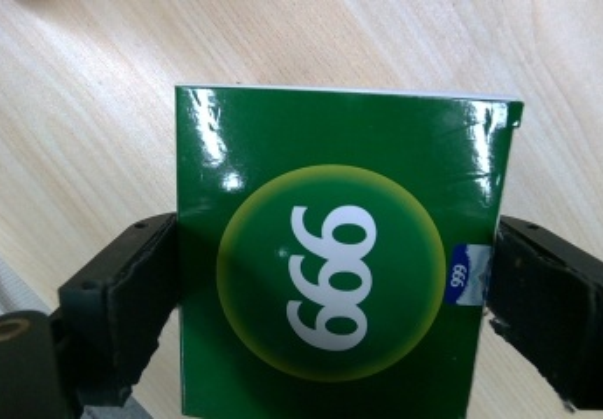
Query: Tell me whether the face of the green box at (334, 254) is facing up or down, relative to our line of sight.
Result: Down
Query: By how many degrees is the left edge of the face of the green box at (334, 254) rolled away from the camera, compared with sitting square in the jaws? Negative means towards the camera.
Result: 4
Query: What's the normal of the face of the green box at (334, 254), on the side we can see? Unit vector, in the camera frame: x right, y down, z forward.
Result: x=-0.05, y=0.22, z=-0.97
